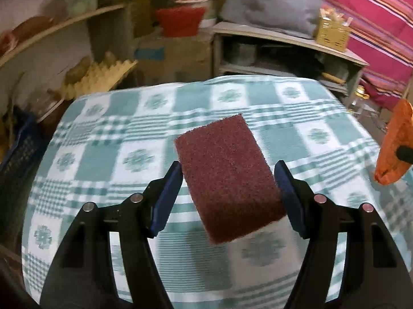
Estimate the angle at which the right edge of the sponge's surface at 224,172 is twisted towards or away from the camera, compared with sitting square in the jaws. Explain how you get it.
Normal (right, down, forward): [-0.10, -0.52, -0.85]
Line between the fingertips: [0.99, 0.02, -0.11]
Result: 1 degree towards
